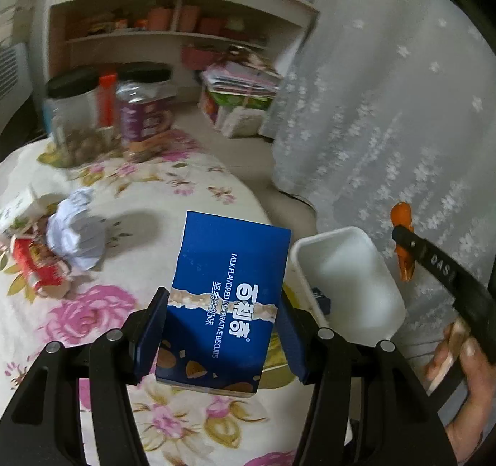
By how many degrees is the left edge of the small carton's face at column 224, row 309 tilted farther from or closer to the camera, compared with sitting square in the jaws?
1° farther
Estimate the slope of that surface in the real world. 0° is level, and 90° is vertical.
23°
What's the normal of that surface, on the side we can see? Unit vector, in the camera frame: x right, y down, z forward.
[0.12, -0.27, -0.96]
